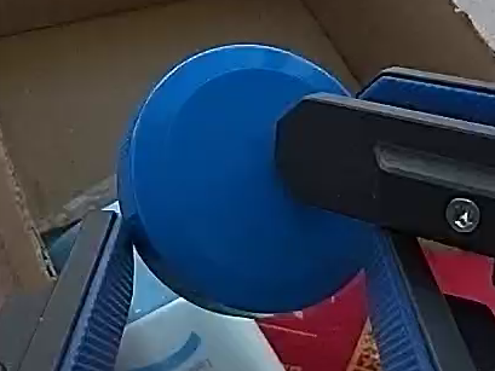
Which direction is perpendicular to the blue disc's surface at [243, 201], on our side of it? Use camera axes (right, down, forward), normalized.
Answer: x=0.14, y=-0.07, z=-0.99
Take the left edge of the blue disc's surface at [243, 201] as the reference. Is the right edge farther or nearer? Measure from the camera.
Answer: farther
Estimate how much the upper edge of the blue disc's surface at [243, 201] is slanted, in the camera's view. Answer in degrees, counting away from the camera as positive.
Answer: 3
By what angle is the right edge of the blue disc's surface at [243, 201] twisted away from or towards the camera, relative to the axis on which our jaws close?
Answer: away by 8°
